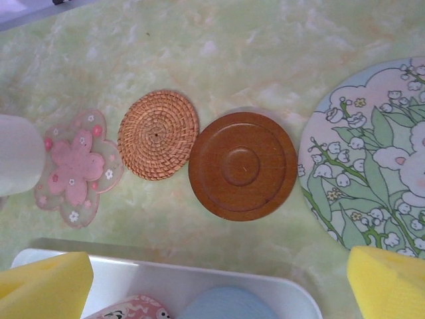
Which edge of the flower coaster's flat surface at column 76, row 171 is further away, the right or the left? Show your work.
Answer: Normal (right, down, forward): [-0.35, -0.16, -0.92]
Result: Left
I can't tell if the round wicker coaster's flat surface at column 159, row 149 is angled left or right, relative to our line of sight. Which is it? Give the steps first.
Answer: Normal (right, down, forward): [-0.35, -0.17, -0.92]
Result: Left
